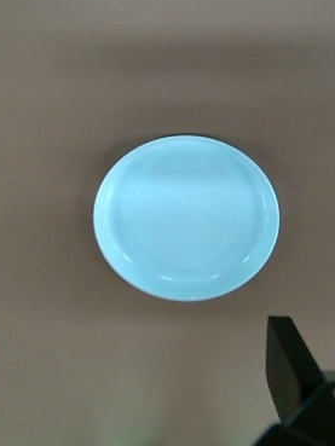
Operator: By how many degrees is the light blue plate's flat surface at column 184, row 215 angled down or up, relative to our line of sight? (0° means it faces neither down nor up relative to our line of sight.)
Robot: Down by 26 degrees.
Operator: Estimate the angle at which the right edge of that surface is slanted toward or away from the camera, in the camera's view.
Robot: Toward the camera by 1 degree.
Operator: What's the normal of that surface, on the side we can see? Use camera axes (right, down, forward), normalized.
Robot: x=-0.05, y=0.46, z=-0.89
